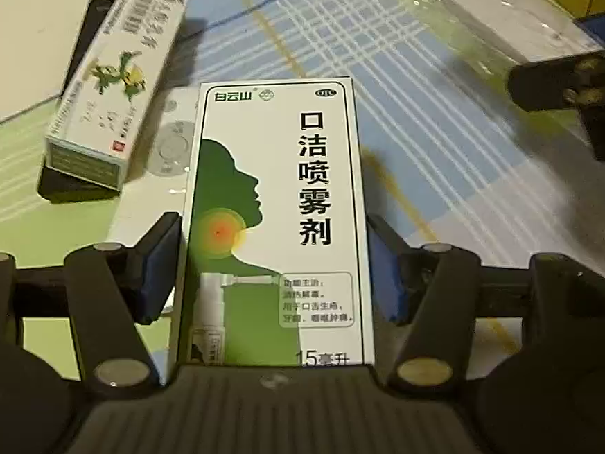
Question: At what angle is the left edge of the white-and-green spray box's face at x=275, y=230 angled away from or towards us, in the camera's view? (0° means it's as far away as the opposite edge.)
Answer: Away from us by 5°.

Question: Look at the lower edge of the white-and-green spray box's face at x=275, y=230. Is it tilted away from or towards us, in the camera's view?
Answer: Towards us.

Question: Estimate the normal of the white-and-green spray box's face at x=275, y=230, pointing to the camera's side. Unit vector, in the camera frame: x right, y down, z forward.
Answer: (-0.04, -0.44, -0.90)

